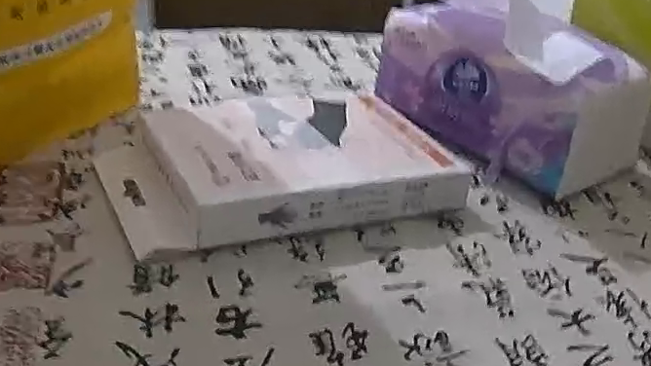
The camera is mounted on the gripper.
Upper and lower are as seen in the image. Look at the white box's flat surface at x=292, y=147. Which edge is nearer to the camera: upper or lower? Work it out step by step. Normal (right, down, forward): x=0.12, y=-0.87, z=-0.48
Result: The lower edge
